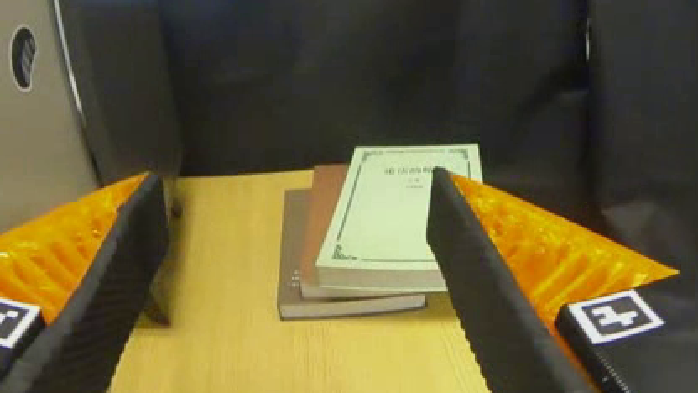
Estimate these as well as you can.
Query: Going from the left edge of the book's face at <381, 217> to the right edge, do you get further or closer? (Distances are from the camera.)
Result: closer
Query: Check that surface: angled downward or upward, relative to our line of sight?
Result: up
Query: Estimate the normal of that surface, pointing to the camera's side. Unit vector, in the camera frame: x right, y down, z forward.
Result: [-0.16, -0.70, -0.69]
